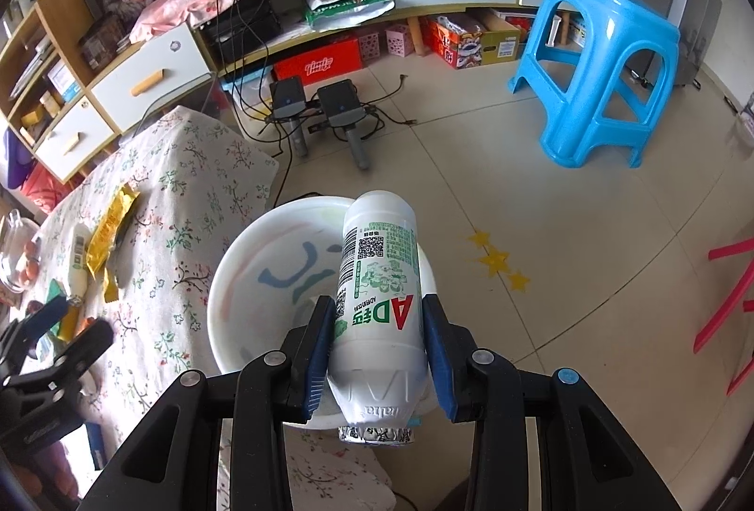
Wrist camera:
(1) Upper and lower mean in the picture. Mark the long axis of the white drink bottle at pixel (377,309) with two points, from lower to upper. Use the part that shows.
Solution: (372,427) and (381,191)
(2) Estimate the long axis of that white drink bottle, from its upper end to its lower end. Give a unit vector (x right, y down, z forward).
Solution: x=-0.04, y=0.79, z=-0.61
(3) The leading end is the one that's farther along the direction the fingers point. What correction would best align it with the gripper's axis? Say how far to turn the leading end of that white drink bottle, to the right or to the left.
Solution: Turn it 2 deg to the left
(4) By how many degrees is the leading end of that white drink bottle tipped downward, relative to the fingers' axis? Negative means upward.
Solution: -33
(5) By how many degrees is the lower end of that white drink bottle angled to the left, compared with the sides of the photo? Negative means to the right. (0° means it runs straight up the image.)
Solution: 2
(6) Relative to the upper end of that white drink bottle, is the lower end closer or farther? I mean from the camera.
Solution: Closer
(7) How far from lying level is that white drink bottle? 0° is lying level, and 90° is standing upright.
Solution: 15 deg
